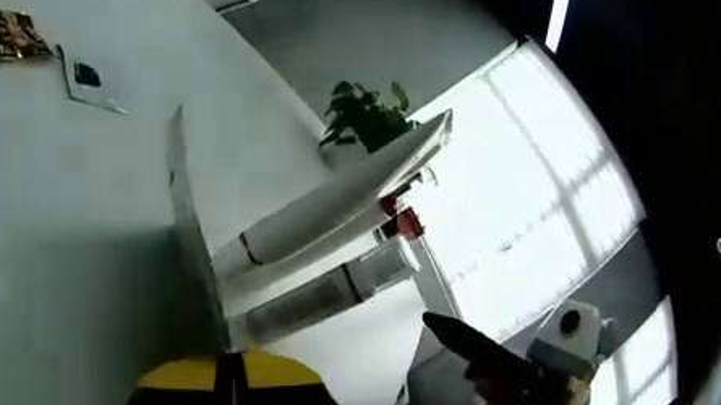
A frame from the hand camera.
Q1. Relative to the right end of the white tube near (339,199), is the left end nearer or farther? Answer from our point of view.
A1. farther

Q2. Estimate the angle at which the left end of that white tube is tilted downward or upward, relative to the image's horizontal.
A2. down by 32 degrees

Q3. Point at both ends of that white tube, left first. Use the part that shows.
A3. (215,271) and (457,121)

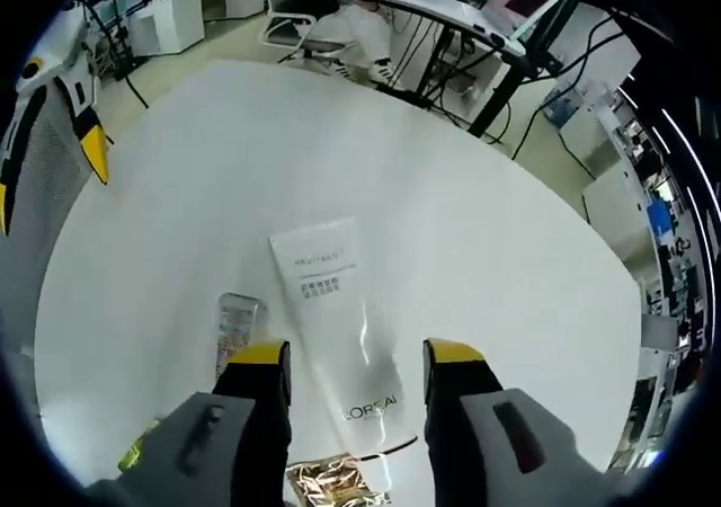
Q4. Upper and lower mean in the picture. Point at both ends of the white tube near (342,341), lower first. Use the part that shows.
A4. (384,450) and (307,227)

